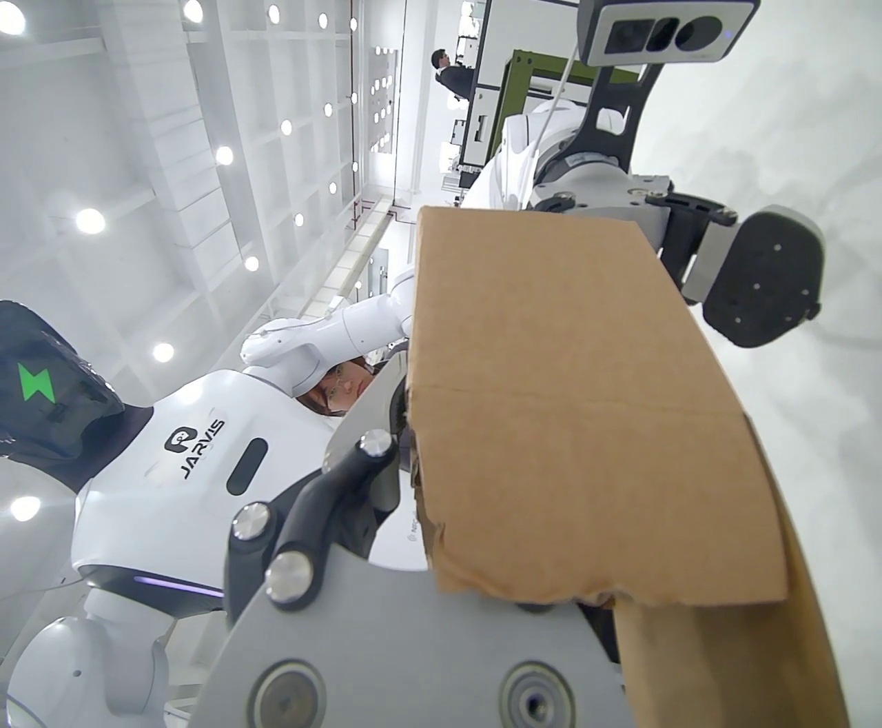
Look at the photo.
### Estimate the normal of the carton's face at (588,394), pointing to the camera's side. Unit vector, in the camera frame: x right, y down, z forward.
x=0.03, y=-0.57, z=-0.82

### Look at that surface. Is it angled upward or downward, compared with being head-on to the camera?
up

